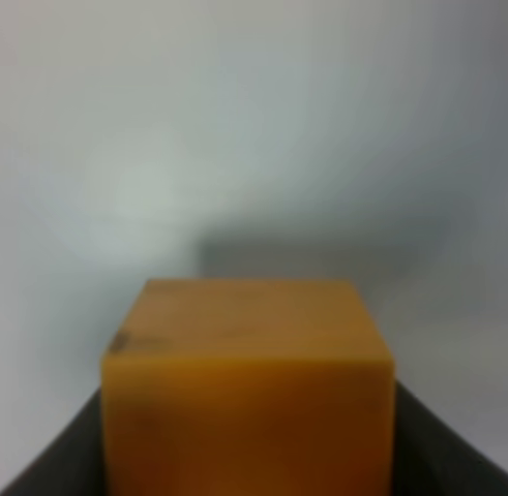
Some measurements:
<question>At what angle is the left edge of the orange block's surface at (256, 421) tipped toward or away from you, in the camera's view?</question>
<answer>Toward me by 2°</answer>
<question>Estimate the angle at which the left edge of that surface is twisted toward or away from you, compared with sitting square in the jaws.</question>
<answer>Away from me by 3°</answer>
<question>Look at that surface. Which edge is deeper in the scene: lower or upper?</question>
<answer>The lower edge</answer>
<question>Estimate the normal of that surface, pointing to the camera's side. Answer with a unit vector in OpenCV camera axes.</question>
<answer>(0.03, 0.20, -0.98)</answer>
